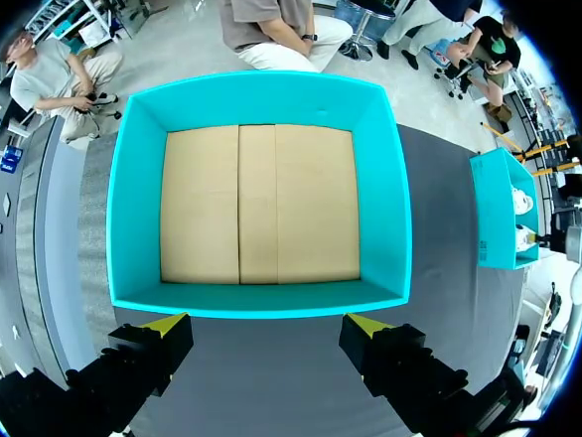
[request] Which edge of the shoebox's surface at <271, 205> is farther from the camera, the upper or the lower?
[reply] the upper edge
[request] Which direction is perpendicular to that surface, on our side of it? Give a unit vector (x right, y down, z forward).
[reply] (0.13, -0.09, -0.99)
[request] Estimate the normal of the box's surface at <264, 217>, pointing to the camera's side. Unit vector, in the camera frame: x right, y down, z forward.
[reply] (0.13, -0.09, -0.99)
